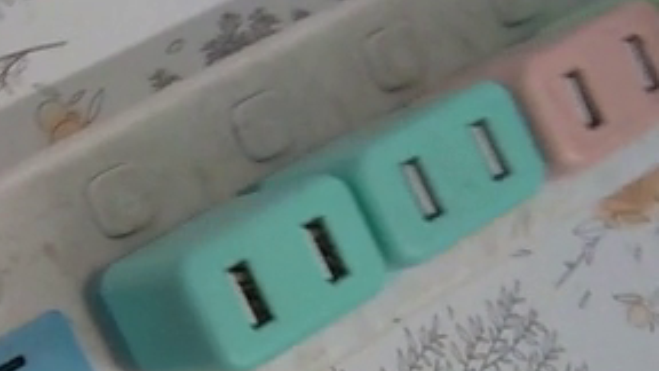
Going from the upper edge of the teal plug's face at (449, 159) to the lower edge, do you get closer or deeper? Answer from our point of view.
closer

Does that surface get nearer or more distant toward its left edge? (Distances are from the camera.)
nearer

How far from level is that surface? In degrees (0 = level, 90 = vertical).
1 degree

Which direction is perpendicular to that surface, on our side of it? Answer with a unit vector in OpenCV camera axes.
x=0.60, y=-0.19, z=-0.78

